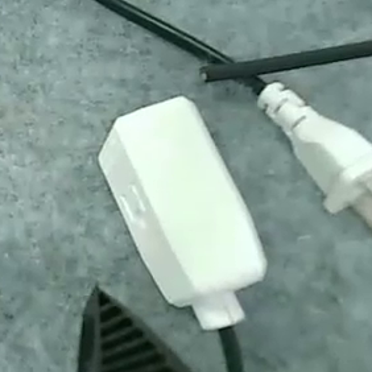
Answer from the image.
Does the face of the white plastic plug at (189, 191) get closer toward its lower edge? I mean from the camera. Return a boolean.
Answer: True
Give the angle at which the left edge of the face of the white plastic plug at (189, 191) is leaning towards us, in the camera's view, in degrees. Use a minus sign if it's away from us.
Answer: 13
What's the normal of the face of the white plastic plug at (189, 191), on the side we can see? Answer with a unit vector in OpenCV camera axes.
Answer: [0.22, -0.26, -0.94]
